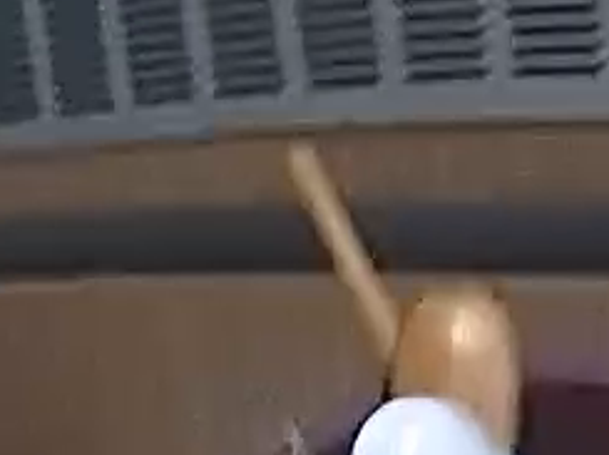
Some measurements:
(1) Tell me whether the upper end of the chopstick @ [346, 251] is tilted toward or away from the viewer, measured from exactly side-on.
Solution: away
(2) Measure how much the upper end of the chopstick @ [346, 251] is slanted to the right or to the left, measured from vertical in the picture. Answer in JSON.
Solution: {"direction": "left", "degrees": 26}
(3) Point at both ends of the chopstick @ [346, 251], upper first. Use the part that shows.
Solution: [293, 142] and [400, 360]
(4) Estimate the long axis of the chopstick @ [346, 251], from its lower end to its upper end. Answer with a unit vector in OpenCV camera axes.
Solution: [-0.39, -0.81, 0.43]
